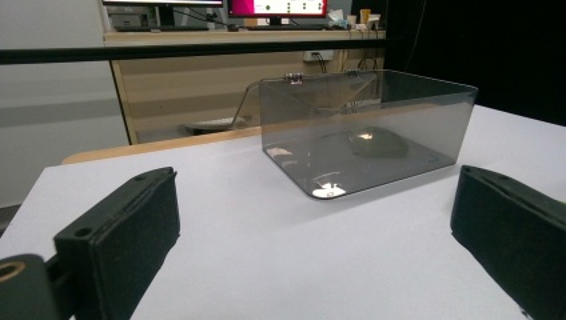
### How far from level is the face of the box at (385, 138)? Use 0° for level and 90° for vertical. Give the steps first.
Normal (right, down, forward): (0.40, 0.42, -0.82)
Up: (0.00, -0.90, -0.44)
Result: 89°

